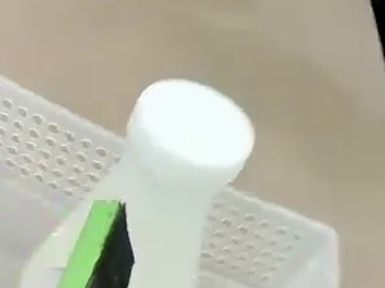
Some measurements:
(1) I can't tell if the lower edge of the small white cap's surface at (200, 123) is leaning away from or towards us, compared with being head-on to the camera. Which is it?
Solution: towards us
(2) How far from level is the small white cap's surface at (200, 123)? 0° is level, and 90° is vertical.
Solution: 12 degrees
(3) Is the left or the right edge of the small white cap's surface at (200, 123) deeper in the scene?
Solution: the right edge
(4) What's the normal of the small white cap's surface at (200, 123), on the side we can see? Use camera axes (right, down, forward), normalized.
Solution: [0.34, -0.55, -0.77]
